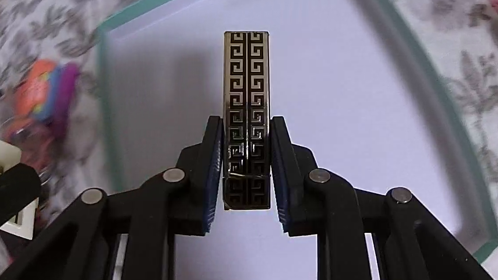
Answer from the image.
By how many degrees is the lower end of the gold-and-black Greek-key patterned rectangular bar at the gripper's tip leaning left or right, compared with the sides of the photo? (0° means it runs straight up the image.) 1 degree right
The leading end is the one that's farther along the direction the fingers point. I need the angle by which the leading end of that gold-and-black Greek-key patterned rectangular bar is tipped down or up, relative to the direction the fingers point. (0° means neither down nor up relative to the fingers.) 62 degrees up
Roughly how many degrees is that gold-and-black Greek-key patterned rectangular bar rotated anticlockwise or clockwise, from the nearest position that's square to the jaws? 1 degree anticlockwise
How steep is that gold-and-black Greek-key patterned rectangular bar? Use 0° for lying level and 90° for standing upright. 13 degrees
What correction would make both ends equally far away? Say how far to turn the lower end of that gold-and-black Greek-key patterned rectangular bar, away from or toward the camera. turn it 1 degree toward the camera
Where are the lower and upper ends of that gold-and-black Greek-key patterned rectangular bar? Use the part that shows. (247, 209) and (244, 31)
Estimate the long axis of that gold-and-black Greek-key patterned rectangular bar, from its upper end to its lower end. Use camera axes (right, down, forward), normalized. x=0.02, y=1.00, z=0.08
